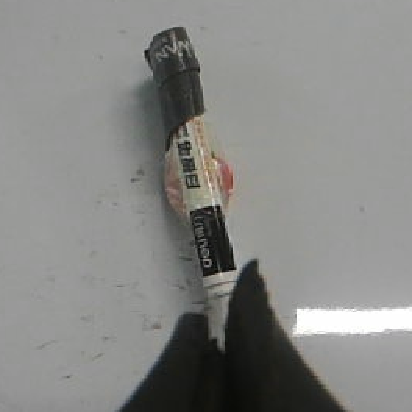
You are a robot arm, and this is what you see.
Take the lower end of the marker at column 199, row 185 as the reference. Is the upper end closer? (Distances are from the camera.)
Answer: no
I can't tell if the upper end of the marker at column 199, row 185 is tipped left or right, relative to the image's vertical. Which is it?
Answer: left
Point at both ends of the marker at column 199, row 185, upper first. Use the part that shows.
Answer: column 166, row 29 and column 231, row 340
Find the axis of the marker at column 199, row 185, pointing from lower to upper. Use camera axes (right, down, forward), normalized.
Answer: [-0.20, -0.97, 0.15]
